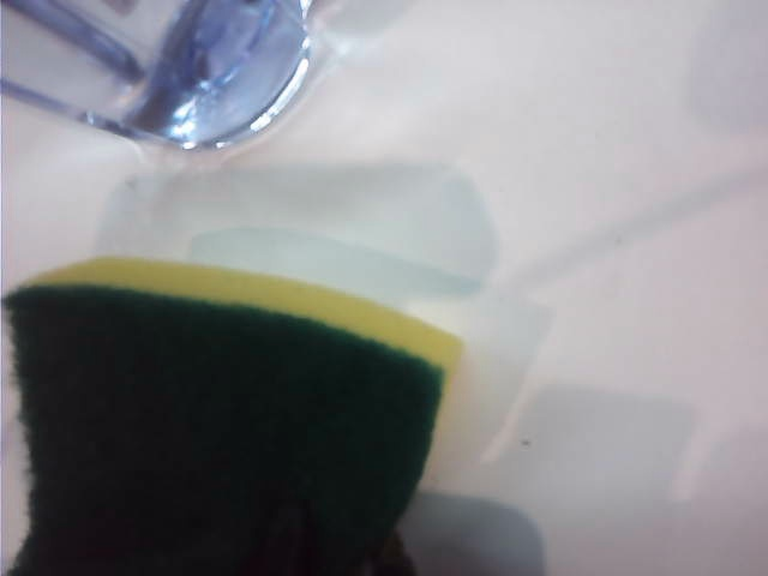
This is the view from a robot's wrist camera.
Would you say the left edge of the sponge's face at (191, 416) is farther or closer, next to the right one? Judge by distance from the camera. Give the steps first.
Normal (right, down, forward): [-0.32, -0.05, -0.95]
Result: farther
